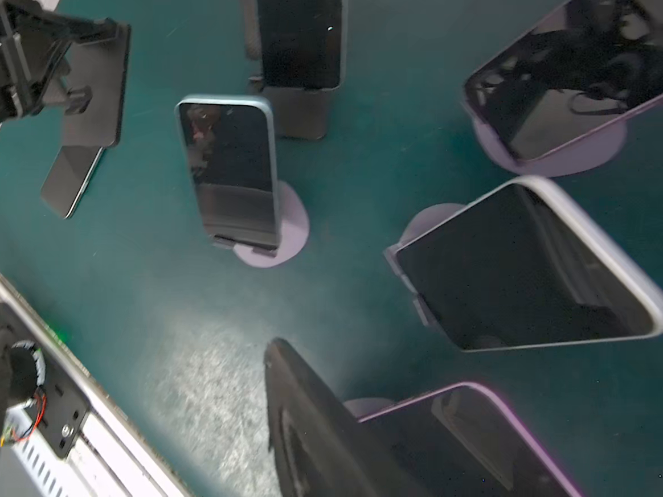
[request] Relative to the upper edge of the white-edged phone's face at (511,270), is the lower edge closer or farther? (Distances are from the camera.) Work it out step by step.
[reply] Normal (right, down, forward): (-0.82, 0.42, -0.39)
Result: Farther
